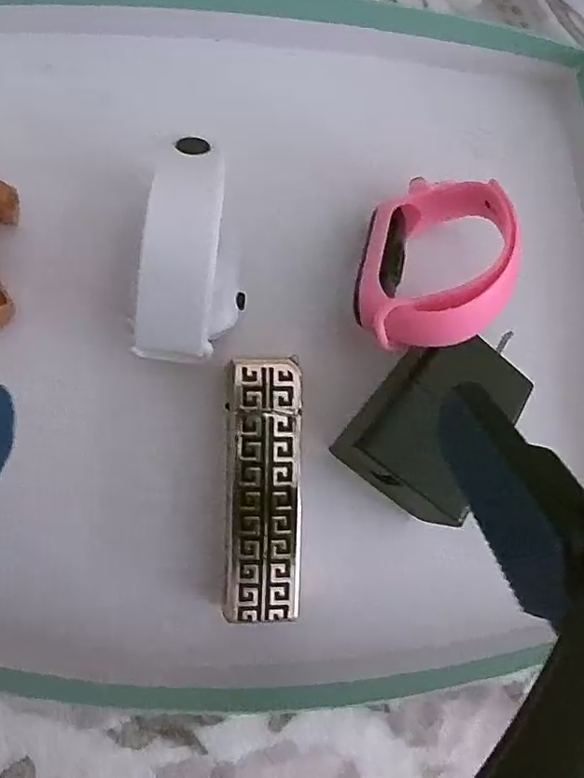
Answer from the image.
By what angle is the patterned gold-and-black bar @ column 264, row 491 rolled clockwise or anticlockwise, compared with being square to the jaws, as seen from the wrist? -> Anticlockwise by 1 degree
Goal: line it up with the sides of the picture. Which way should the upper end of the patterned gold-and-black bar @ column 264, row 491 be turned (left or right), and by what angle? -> 0 degrees
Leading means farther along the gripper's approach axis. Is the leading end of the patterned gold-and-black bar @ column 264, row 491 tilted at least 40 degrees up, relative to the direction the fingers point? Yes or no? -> Yes
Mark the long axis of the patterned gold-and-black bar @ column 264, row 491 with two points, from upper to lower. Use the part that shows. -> column 262, row 357 and column 264, row 623
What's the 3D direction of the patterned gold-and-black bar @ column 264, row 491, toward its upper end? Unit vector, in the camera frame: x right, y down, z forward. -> x=-0.03, y=-1.00, z=0.05
